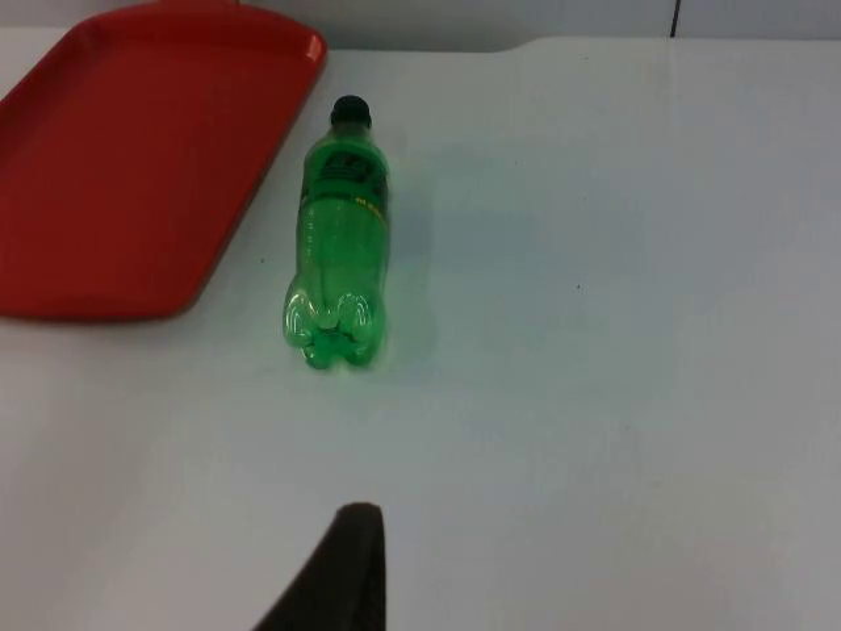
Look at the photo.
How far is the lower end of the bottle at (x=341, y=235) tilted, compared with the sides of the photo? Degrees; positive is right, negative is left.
-6
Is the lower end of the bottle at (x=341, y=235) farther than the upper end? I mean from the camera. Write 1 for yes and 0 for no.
0
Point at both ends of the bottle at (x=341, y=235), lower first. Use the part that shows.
(x=327, y=368) and (x=354, y=96)
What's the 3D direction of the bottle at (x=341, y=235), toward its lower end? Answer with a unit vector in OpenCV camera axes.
(-0.01, 0.78, -0.62)
